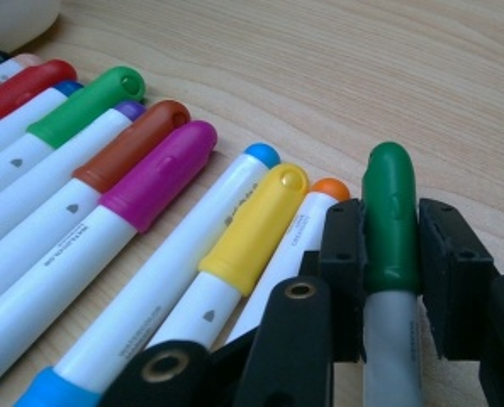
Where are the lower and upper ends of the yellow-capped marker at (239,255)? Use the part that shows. (173,359) and (297,166)
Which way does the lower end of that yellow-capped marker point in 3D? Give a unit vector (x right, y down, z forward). (-0.52, 0.80, -0.30)
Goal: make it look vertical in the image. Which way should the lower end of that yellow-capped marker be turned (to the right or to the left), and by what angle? turn it 33 deg to the right
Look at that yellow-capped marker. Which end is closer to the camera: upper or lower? the lower end
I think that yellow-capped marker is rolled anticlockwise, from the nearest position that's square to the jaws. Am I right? nope
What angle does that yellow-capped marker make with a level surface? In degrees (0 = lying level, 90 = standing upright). 3 deg
